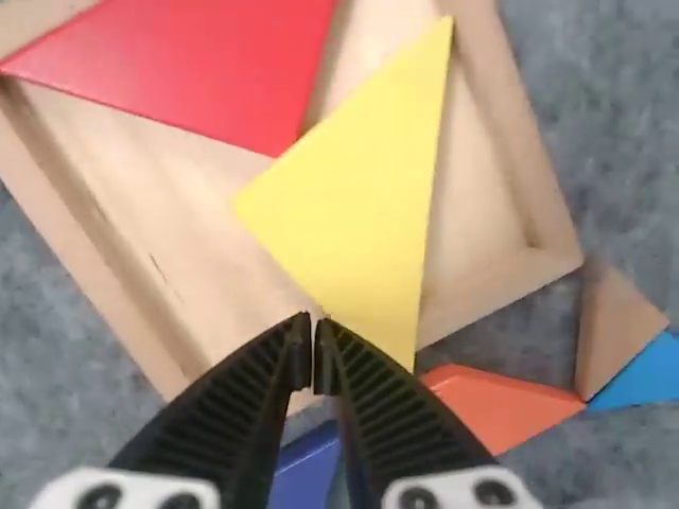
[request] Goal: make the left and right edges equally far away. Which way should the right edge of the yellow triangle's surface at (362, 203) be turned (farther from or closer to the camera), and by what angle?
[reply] turn it 8° closer to the camera
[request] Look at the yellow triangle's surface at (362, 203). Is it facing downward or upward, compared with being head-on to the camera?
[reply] downward
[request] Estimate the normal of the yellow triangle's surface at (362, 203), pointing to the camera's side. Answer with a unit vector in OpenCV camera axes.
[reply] [0.09, 0.27, -0.96]
